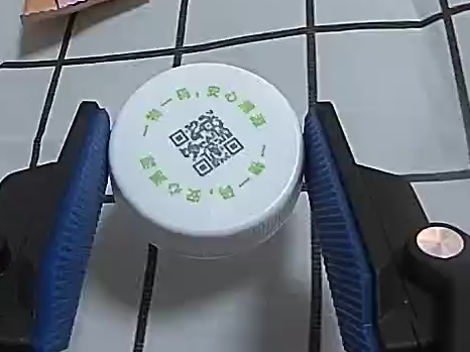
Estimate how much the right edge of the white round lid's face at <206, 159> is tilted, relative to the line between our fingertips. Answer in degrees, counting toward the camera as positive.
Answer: 2
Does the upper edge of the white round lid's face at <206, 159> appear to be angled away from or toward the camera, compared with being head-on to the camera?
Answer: Away from the camera.
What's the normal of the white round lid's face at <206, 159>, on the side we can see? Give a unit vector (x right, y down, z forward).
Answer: [0.02, -0.34, -0.94]
